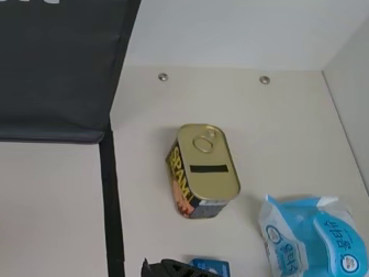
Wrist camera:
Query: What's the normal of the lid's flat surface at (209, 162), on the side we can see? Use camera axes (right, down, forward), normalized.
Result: x=0.30, y=-0.63, z=-0.71
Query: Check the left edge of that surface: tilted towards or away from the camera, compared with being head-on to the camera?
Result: Towards
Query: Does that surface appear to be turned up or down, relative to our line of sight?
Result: Up
